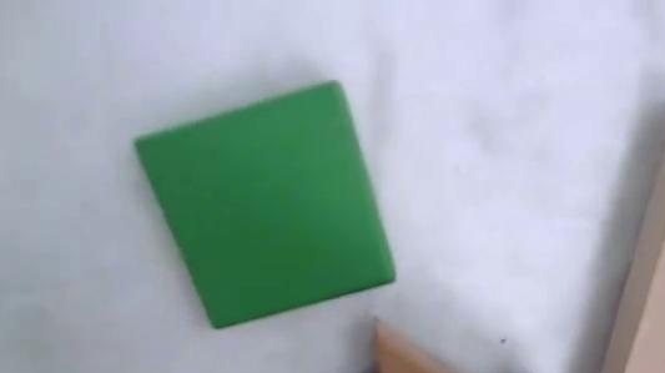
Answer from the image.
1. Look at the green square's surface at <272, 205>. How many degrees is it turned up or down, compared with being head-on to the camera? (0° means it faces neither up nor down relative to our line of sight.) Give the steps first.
Normal (right, down, forward): [-0.10, 0.15, -0.98]
Result: 11° down
